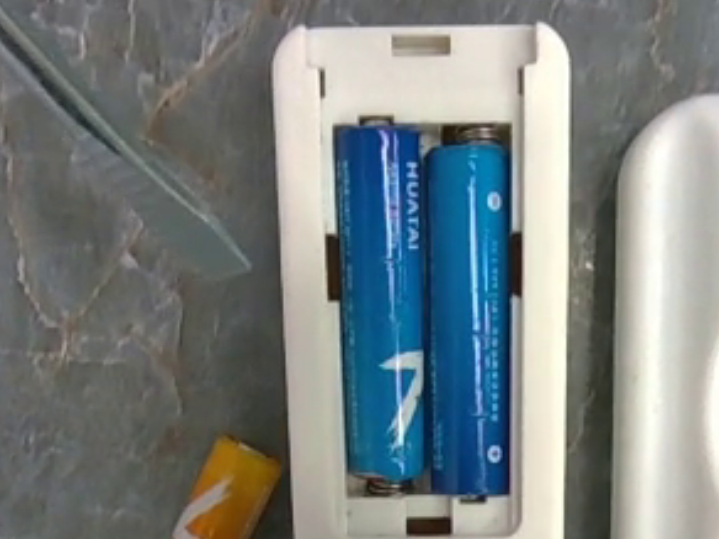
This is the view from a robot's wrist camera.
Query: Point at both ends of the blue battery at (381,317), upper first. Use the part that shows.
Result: (376,126) and (387,493)
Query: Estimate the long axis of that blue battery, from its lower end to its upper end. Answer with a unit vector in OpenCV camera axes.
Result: x=-0.02, y=-0.99, z=0.13
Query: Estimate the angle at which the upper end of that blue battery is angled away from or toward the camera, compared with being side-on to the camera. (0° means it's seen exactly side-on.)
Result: Away by 5 degrees.
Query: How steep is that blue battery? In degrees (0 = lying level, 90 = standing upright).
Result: 1 degree.
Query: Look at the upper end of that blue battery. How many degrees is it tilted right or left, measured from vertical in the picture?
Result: Left by 2 degrees.
